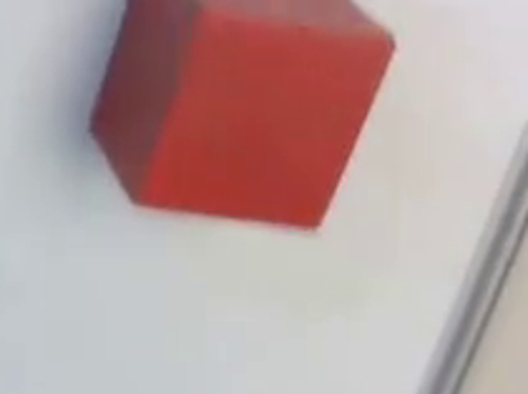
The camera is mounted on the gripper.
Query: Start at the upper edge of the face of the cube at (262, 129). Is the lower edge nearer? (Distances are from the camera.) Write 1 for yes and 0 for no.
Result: 0
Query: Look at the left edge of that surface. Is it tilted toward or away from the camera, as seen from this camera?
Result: toward
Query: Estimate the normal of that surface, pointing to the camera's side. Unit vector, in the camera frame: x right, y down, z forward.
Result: (0.16, 0.54, -0.83)
